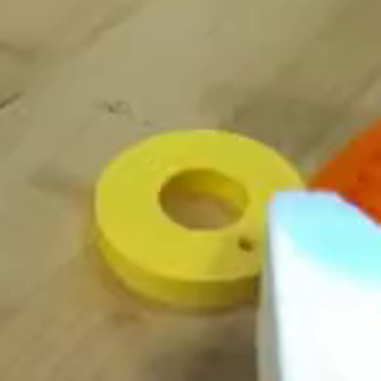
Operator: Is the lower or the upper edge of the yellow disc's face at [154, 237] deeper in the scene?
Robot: Upper
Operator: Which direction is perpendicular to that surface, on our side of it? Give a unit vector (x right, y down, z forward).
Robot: (0.02, -0.72, -0.69)
